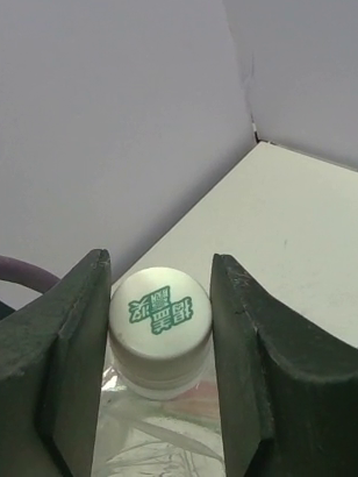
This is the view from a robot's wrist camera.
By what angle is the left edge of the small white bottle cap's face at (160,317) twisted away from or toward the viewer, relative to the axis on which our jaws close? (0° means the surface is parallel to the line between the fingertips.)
Away from the viewer by 4°.
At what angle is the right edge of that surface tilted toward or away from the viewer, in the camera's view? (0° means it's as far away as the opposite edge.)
Toward the viewer by 5°.
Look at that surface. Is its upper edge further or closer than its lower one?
Further.
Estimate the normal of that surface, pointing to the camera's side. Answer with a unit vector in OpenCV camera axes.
x=-0.05, y=-0.50, z=-0.87
